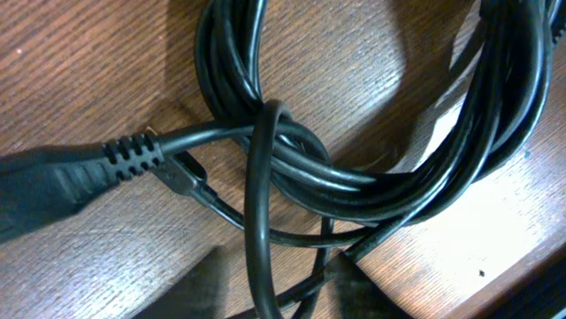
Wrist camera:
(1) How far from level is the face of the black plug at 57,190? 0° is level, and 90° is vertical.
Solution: 20 degrees.
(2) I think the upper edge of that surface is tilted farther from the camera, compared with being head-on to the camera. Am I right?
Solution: Nope.
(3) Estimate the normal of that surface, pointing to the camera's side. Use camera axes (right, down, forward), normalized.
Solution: x=0.53, y=0.30, z=-0.79
